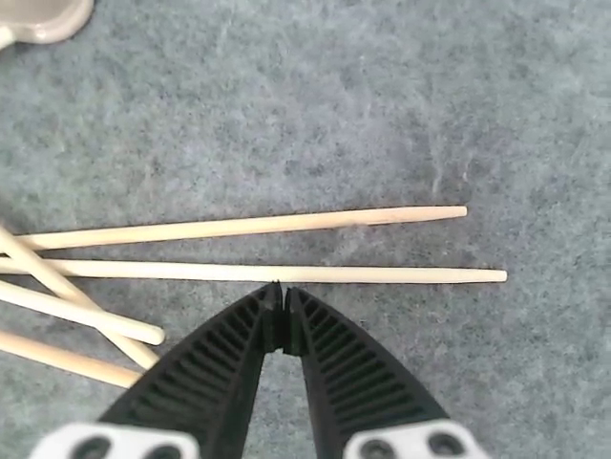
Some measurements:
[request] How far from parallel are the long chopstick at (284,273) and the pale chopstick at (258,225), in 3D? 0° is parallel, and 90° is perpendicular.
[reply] 6°.
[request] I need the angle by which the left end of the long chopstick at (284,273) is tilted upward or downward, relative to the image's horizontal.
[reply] 1° up.
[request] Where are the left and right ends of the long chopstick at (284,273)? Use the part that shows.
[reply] (45,269) and (506,278)
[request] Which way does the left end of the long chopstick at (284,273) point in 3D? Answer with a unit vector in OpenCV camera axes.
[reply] (-1.00, -0.03, -0.03)
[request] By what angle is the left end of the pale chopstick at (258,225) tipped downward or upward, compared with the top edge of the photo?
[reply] 4° down.
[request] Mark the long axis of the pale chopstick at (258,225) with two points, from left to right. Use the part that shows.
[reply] (20,243) and (466,209)
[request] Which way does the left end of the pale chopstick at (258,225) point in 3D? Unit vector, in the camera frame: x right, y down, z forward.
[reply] (-1.00, 0.08, -0.05)
